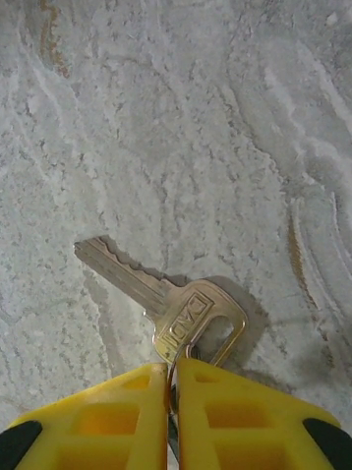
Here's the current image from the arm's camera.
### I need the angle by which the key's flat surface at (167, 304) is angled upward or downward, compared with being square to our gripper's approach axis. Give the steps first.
Normal (right, down, forward): (-0.24, 0.01, -0.97)
Fingers: (-0.02, -0.43, 0.90)
Result: 25 degrees up

